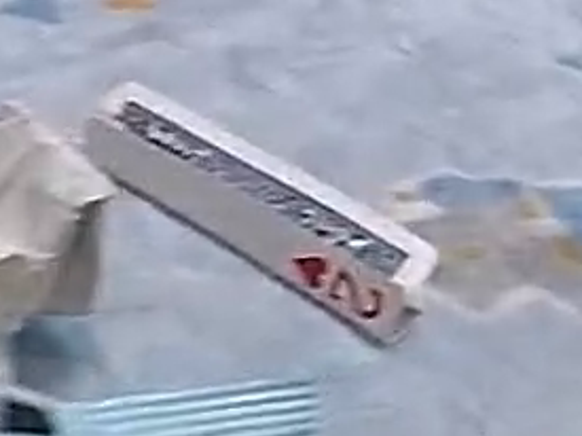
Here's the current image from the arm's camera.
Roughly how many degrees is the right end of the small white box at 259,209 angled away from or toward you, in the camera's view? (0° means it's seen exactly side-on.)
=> toward by 23°
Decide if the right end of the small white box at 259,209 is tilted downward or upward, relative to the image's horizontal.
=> down
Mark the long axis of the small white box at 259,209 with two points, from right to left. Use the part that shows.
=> 421,310 and 93,113
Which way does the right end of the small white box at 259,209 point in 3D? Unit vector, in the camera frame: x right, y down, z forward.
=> x=0.80, y=0.48, z=-0.36
